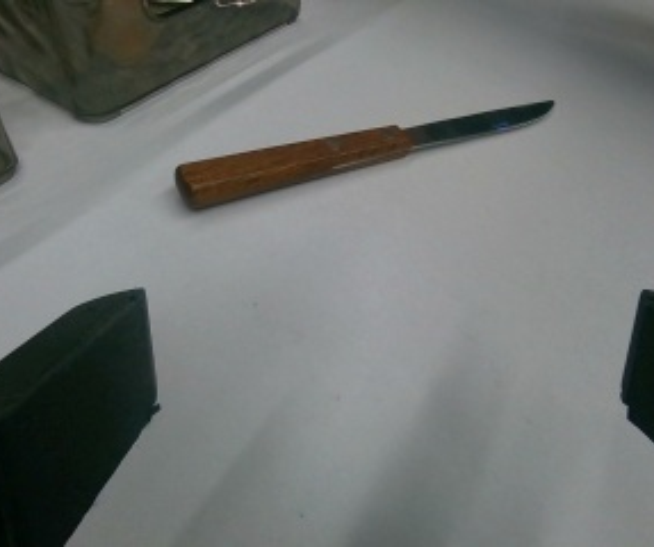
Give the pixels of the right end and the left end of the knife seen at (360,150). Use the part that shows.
(553,108) and (178,190)
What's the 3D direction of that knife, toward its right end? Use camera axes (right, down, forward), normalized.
x=0.85, y=-0.30, z=0.44
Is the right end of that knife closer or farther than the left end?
farther
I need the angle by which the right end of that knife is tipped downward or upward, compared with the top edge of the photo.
upward by 12°
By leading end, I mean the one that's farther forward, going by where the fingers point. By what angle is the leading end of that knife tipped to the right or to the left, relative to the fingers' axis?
to the right by 58°
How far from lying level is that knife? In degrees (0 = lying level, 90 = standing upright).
2°
